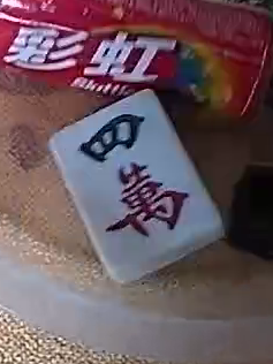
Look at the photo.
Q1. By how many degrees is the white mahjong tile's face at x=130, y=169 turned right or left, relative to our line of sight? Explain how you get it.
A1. Normal (right, down, forward): (0.01, -0.33, -0.94)
Result: 0°

